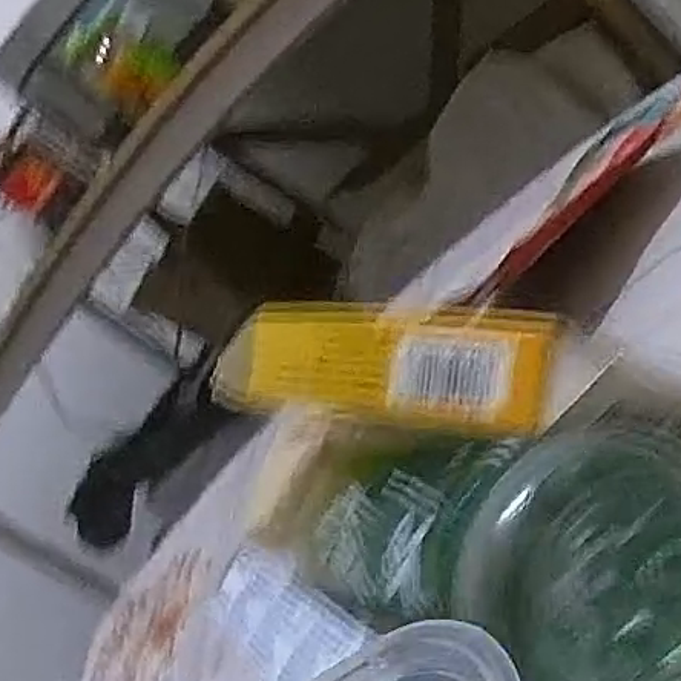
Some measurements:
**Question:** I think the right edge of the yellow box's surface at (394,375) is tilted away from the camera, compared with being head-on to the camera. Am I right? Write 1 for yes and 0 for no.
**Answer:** 0

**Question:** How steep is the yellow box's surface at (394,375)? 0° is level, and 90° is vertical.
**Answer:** 43°

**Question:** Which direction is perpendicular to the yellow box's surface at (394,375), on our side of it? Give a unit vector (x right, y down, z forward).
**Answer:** x=-0.68, y=-0.08, z=-0.73

